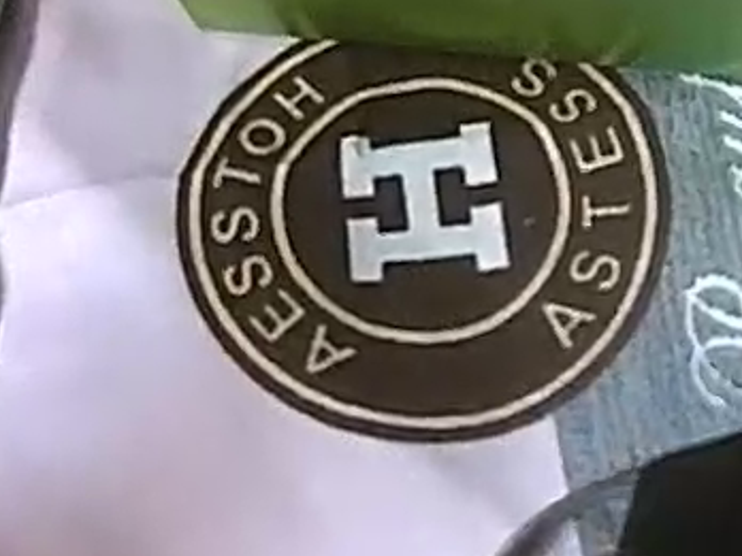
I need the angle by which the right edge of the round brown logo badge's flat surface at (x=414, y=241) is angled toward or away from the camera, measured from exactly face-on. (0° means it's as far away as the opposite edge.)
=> 8 degrees toward
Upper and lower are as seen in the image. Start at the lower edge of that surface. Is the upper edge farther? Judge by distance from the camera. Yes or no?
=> Yes
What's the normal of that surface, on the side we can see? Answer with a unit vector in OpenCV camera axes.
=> x=-0.16, y=-0.35, z=-0.92
